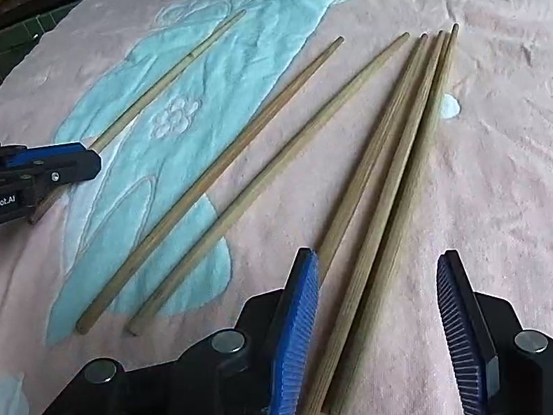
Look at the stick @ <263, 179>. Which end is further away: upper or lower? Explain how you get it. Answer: Ends: lower <128, 331>; upper <407, 33>
Axis, upper to lower (right, down, forward): [-0.64, 0.71, -0.29]
Result: The upper end
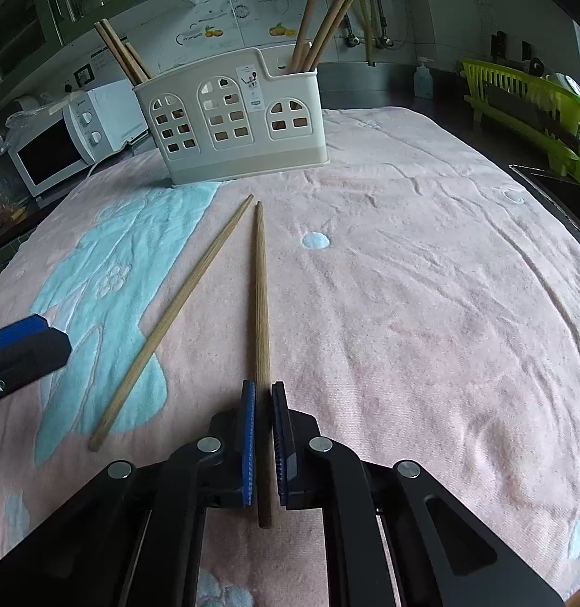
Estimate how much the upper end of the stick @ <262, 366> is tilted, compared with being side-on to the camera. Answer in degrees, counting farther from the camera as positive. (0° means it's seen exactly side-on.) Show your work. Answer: Ends: upper <259, 201>; lower <265, 528>
Axis, lower to upper (right, down, forward): [-0.08, -0.74, 0.67]
Result: 43
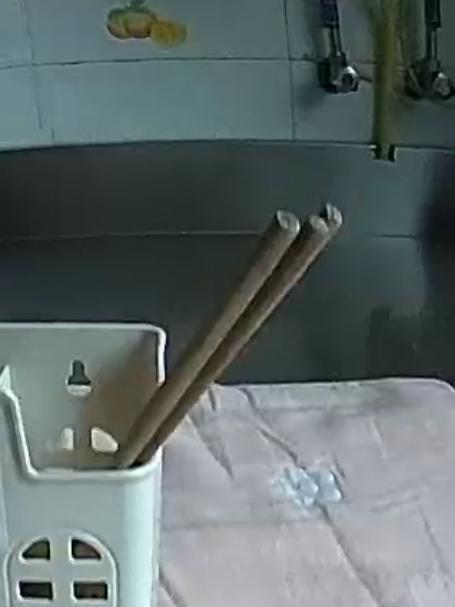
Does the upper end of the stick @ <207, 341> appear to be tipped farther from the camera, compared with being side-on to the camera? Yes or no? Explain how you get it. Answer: Ends: upper <295, 217>; lower <114, 465>
Axis, lower to upper (right, down, forward): [0.50, -0.67, -0.55]
Result: No
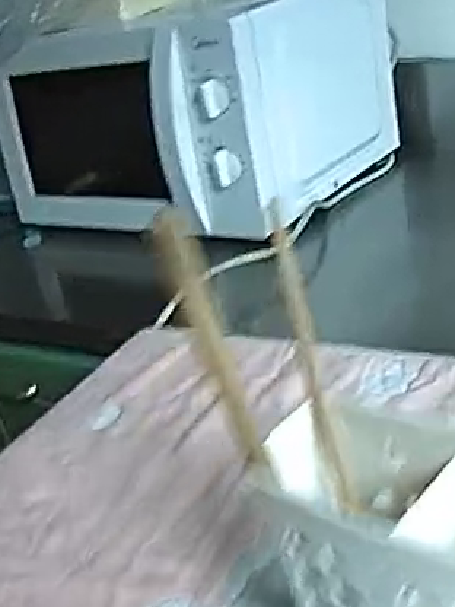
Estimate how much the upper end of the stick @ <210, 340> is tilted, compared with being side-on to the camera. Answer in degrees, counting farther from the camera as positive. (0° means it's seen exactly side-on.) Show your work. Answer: Ends: upper <164, 210>; lower <261, 469>
Axis, lower to upper (right, down, forward): [-0.32, -0.87, -0.37]
Result: -24
